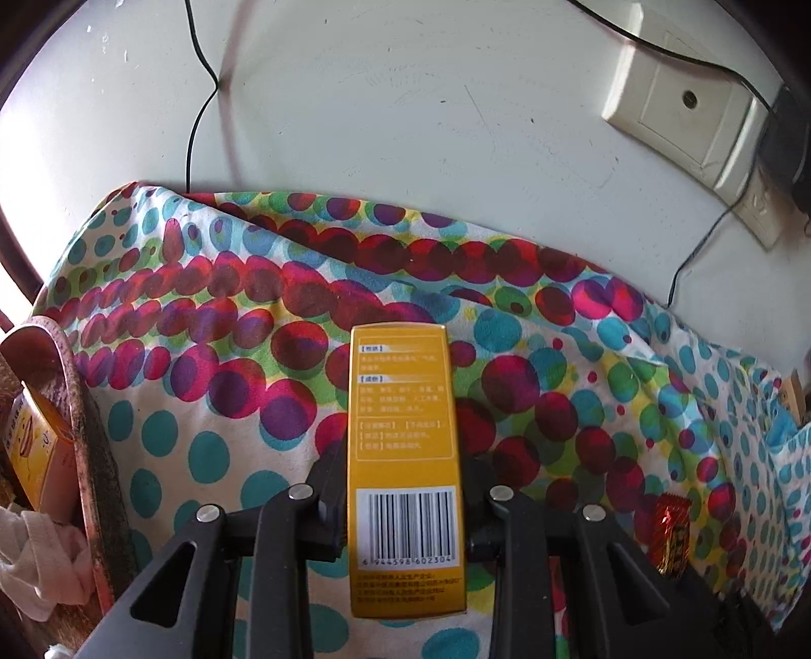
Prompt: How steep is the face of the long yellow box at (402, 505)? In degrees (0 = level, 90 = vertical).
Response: 4°

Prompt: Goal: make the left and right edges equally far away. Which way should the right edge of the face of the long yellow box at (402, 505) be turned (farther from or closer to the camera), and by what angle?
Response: turn it closer to the camera by 1°

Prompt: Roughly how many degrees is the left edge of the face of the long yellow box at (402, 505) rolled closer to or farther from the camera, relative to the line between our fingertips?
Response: 0°

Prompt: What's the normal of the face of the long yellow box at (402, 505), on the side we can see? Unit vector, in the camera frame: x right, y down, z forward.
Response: (0.02, -0.57, -0.82)

